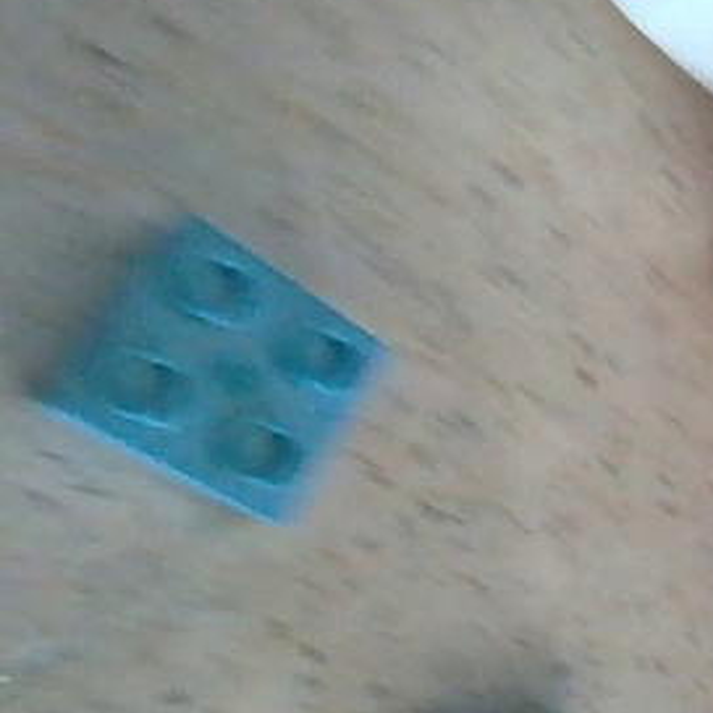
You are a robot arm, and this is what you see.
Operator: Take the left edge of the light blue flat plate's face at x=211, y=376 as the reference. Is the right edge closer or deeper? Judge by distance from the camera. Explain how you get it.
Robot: Normal (right, down, forward): (0.32, -0.08, -0.94)
Result: Deeper
